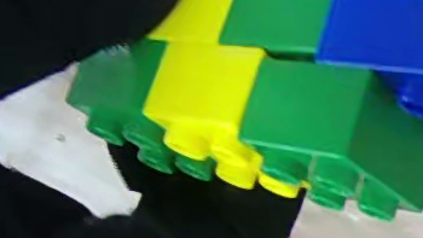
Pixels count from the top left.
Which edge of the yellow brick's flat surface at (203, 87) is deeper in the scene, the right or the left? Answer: the left edge
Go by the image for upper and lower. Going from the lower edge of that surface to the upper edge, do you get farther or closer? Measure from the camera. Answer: farther
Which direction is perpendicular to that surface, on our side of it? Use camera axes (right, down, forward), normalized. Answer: x=-0.64, y=-0.44, z=-0.63
